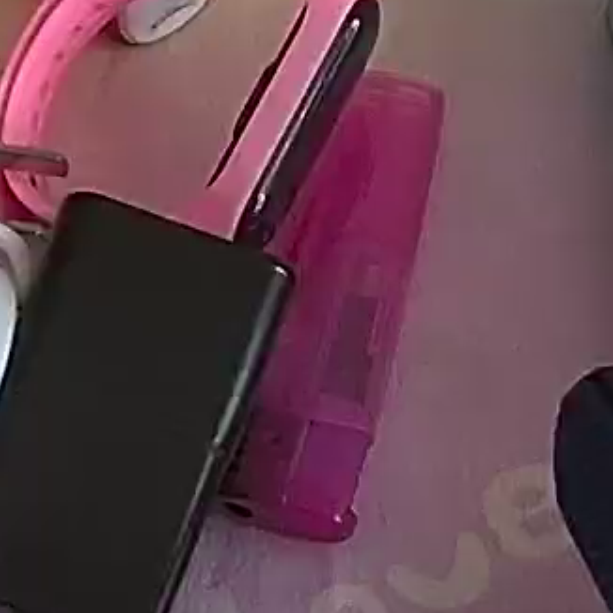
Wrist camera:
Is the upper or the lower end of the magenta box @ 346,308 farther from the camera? The upper end.
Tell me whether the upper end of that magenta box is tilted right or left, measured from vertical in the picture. Right.
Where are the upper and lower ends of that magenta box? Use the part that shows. 398,75 and 286,538
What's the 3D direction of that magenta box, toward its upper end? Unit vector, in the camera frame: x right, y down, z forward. [0.21, -0.82, 0.53]
